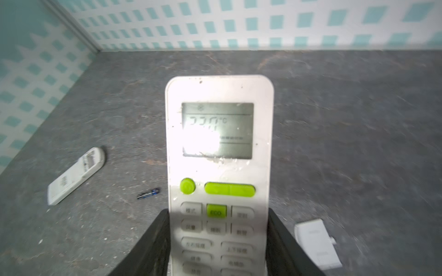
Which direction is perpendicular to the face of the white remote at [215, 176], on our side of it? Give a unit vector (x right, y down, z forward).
x=-0.11, y=0.12, z=-0.99
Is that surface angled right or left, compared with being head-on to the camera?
Left.
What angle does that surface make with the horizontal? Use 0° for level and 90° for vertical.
33 deg.
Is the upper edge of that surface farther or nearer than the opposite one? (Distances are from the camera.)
Nearer.
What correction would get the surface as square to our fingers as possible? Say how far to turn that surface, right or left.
Turn it right by 9 deg.
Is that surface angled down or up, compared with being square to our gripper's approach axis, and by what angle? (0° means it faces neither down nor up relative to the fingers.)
Up by 22 deg.
